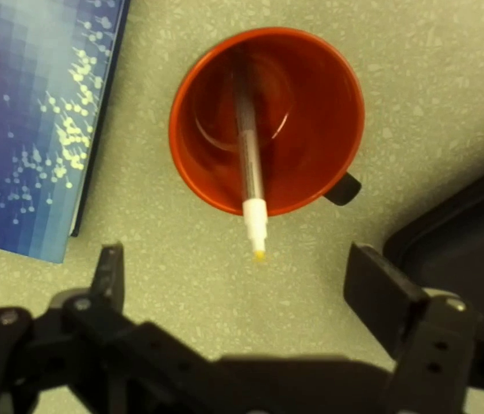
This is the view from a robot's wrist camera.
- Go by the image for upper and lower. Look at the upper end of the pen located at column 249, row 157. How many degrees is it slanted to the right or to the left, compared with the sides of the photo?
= Left by 6 deg
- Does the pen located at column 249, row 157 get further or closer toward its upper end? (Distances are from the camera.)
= Further
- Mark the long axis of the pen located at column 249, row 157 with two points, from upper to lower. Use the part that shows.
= column 239, row 51 and column 260, row 259
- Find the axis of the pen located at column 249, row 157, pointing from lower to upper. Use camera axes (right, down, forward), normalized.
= [-0.08, -0.91, 0.42]
